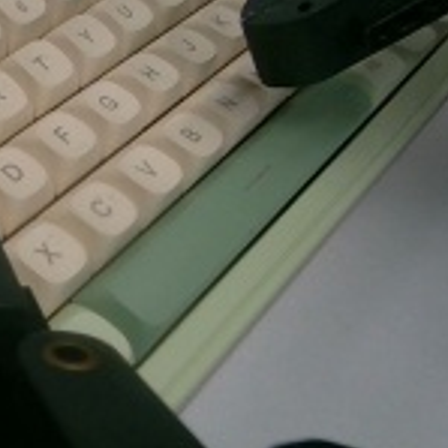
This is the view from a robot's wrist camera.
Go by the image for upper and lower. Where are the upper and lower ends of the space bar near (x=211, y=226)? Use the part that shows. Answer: (x=363, y=73) and (x=82, y=355)
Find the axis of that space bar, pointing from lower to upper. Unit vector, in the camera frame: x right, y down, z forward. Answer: x=0.44, y=-0.51, z=0.74
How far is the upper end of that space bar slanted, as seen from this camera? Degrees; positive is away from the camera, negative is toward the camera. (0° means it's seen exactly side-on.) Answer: 50
